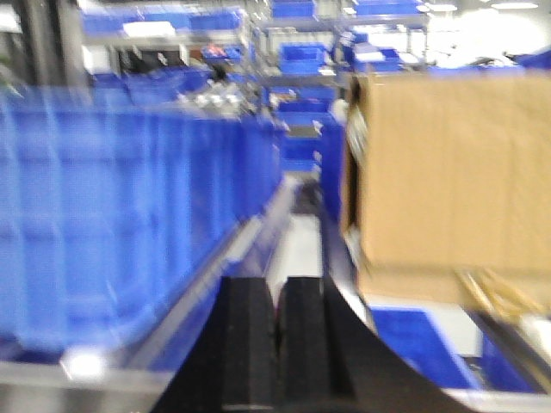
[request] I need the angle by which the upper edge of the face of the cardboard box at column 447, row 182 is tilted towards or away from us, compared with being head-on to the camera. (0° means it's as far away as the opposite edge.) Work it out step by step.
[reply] Normal (right, down, forward): [-0.21, 0.15, -0.97]
Result: towards by 5 deg
